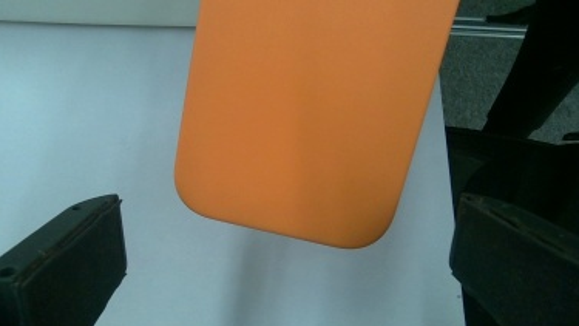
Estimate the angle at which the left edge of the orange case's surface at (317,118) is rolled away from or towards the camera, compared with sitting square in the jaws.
8 deg away.
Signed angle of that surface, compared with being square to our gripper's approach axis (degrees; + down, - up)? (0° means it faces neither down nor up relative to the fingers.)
-7
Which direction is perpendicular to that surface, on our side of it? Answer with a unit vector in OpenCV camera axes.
(-0.02, 0.13, -0.99)
